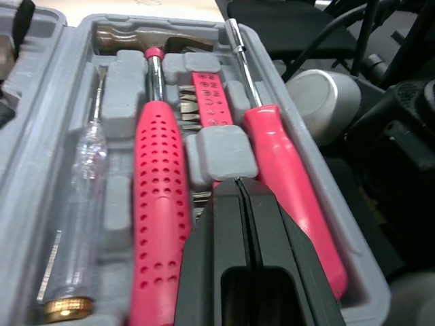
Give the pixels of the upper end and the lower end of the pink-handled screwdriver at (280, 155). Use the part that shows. (223, 22) and (339, 297)
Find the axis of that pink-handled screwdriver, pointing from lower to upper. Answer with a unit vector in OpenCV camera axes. [-0.18, -0.77, 0.61]
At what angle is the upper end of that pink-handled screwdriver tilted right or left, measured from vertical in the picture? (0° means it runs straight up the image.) left by 23 degrees
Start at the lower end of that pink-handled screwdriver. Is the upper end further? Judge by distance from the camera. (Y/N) Y
